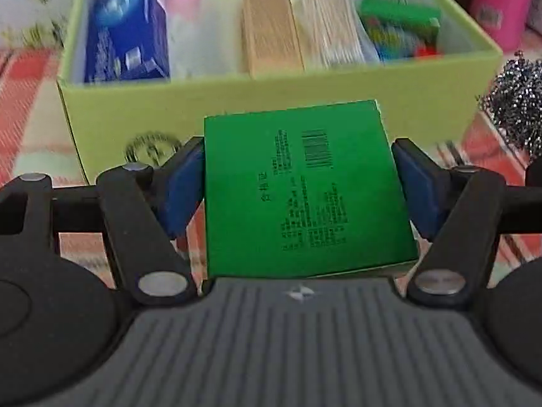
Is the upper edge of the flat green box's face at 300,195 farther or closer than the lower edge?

Farther

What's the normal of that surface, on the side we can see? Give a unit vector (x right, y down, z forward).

[-0.03, -0.43, -0.90]

